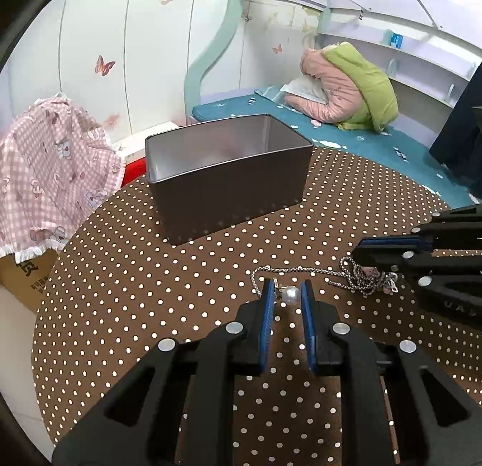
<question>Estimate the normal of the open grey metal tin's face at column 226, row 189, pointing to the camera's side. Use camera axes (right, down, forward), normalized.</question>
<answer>[0.41, 0.68, -0.61]</answer>
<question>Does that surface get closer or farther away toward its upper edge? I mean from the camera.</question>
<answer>Closer.</answer>
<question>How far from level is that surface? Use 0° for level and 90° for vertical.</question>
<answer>90°.</answer>
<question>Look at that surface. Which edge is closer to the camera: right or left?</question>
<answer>The left edge.</answer>
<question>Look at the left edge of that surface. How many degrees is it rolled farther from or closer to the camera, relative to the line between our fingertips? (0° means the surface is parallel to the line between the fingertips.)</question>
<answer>Closer to the camera by 32°.</answer>
